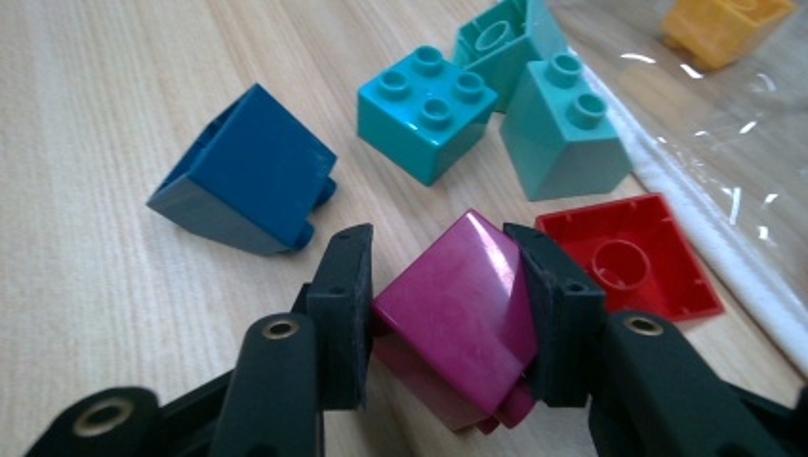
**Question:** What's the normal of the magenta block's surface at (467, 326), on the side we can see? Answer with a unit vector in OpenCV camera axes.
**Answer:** (0.03, -0.51, -0.86)

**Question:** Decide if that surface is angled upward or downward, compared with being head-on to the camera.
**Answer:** upward

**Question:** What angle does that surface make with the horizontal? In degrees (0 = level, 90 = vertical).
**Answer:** 4 degrees

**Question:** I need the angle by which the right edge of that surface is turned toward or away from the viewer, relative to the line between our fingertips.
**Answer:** 1 degree away from the viewer

